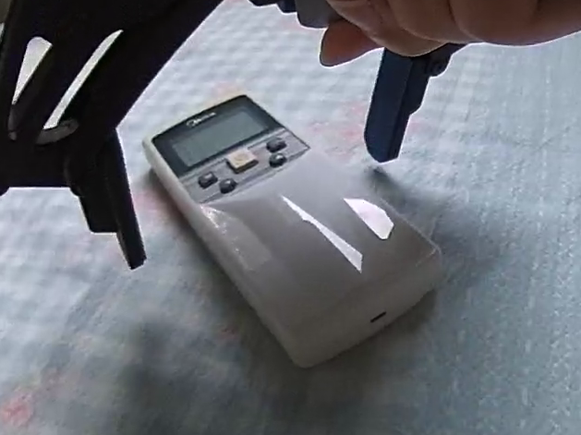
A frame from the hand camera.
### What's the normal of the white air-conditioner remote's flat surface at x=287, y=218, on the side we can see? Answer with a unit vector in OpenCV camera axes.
x=-0.19, y=-0.74, z=-0.64

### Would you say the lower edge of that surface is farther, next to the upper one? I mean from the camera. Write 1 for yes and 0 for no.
0

